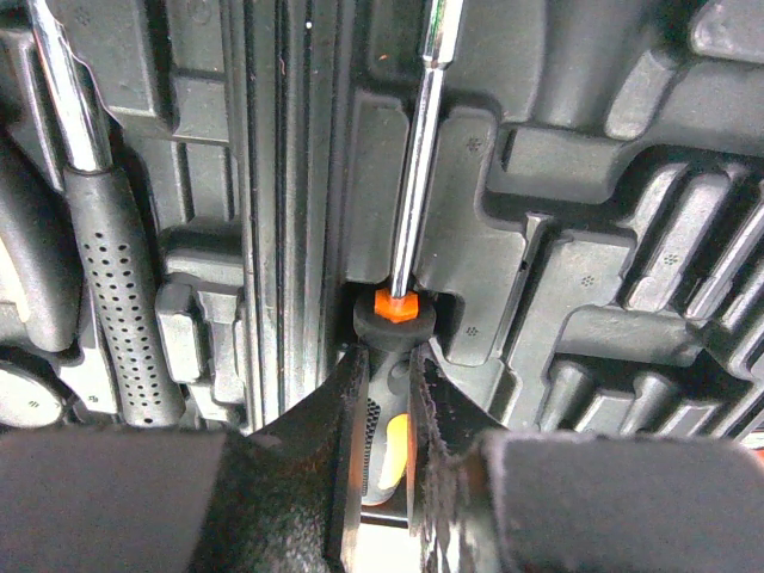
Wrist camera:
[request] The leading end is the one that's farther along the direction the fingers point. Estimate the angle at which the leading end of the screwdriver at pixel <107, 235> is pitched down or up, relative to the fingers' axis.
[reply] 75 deg up.
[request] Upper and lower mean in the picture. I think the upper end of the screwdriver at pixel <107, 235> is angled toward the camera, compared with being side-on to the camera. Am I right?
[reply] Yep.
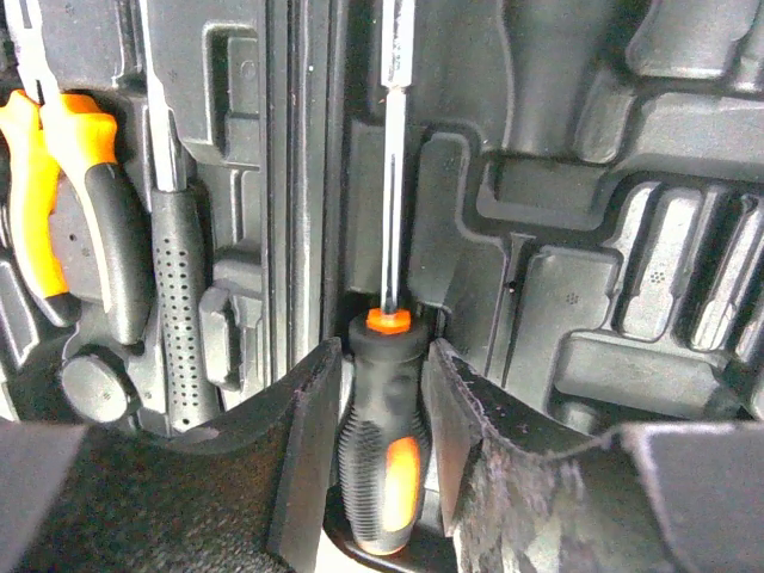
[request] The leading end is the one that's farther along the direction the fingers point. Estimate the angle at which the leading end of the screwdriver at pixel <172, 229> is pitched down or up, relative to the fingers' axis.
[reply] 62 deg up.
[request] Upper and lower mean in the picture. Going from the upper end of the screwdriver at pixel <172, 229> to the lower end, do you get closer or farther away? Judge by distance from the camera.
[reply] Farther away.
